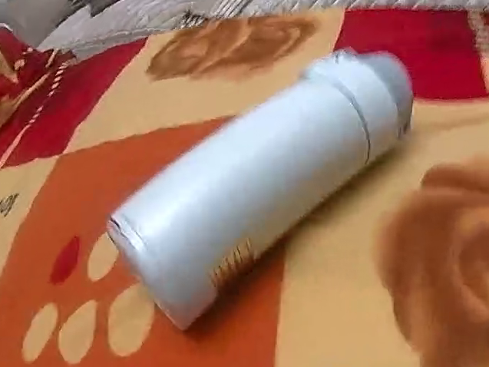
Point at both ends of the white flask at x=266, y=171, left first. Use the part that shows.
x=142, y=289 and x=408, y=73
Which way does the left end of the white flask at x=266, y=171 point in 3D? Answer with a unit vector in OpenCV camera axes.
(-0.74, 0.57, -0.34)
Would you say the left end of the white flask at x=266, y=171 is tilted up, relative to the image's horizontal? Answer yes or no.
no
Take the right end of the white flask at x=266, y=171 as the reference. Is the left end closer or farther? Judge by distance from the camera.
closer
